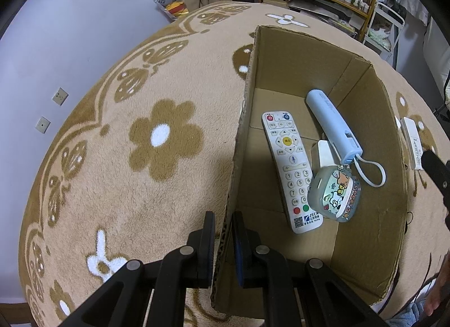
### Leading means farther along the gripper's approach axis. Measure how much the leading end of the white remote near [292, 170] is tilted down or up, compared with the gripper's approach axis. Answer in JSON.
{"direction": "up", "degrees": 58}

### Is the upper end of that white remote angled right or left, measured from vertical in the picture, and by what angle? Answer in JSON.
{"direction": "left", "degrees": 11}

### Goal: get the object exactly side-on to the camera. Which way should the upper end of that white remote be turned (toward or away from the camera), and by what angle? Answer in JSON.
{"turn": "toward", "degrees": 16}

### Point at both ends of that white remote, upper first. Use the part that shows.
[277, 108] and [301, 233]

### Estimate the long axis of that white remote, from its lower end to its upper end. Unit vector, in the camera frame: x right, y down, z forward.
x=-0.08, y=-0.94, z=0.33

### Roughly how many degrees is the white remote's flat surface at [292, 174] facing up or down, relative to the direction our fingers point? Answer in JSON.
{"direction": "up", "degrees": 32}

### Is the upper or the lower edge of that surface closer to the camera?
Lower

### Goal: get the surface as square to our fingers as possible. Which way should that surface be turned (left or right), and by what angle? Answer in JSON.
{"turn": "right", "degrees": 4}

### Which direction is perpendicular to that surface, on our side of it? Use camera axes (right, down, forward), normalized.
x=-0.04, y=-0.33, z=-0.94

